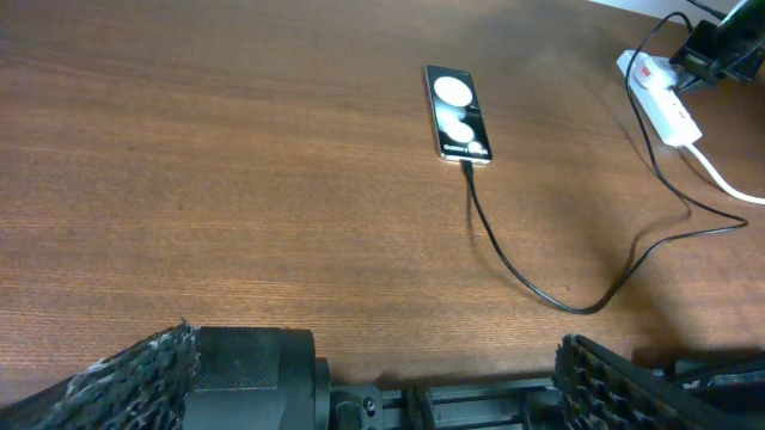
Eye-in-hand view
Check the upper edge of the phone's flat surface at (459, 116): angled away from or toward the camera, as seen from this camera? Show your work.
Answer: Normal (right, down, forward): [0.26, -0.49, -0.83]
Result: away from the camera
